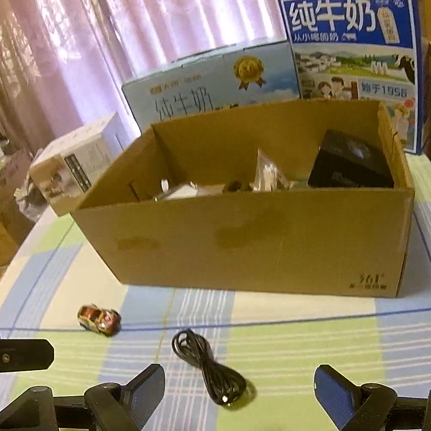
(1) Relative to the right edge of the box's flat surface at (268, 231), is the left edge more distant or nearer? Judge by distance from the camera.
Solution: More distant
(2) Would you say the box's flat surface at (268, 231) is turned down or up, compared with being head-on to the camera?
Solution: Down
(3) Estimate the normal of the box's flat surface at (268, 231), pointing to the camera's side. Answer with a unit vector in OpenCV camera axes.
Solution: [-0.28, 0.65, -0.70]
